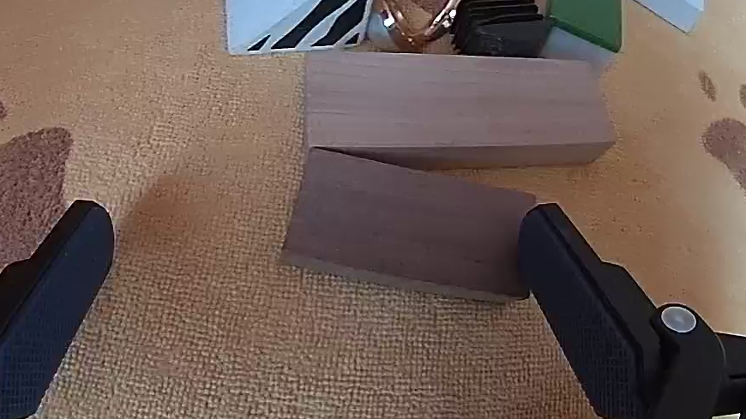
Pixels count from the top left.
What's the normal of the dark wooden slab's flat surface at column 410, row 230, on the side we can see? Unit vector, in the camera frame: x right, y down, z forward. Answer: [0.19, -0.31, -0.93]
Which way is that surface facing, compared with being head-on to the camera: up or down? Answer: up
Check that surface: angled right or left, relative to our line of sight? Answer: right
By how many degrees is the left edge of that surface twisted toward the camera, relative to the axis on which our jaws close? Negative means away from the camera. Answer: 4
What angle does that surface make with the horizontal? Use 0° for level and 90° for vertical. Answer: 4 degrees
